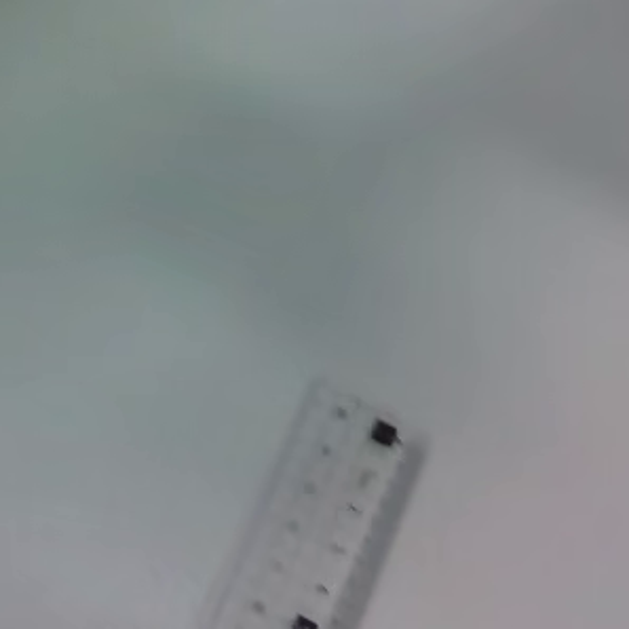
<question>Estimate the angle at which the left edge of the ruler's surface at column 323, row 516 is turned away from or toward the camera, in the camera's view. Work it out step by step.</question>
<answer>Normal (right, down, forward): [0.23, -0.28, -0.93]
Result: 14 degrees toward</answer>
